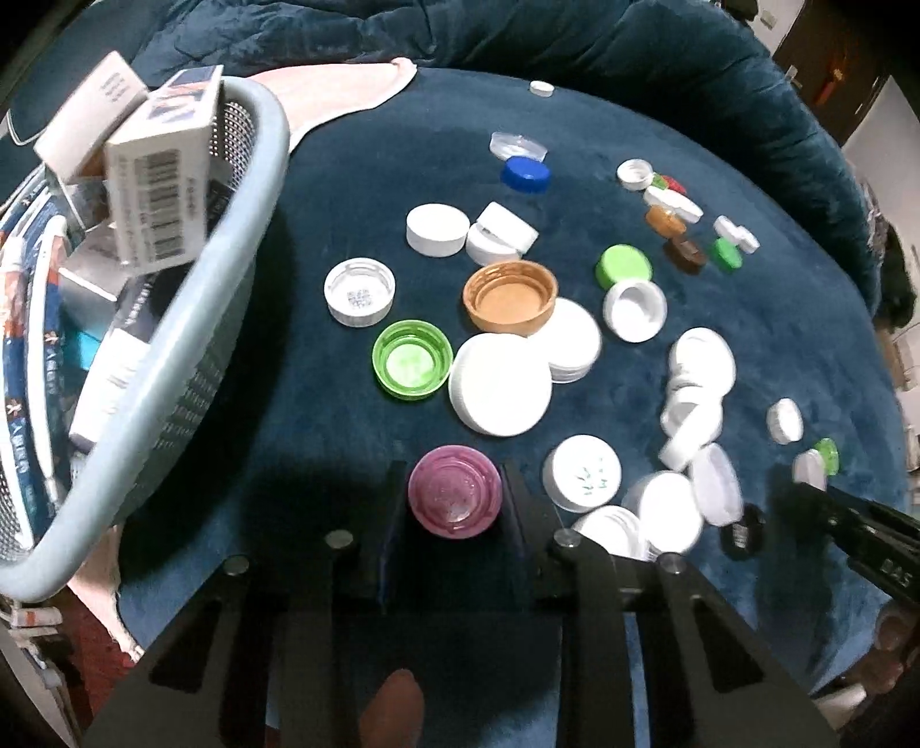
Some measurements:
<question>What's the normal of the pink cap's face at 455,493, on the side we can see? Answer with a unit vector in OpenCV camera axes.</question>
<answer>(0.06, -0.40, -0.91)</answer>
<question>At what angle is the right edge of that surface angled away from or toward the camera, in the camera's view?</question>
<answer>3° away</answer>
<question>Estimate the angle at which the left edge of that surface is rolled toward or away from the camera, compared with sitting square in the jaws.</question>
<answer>3° toward</answer>
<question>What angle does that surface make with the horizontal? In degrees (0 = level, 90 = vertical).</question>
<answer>5°</answer>
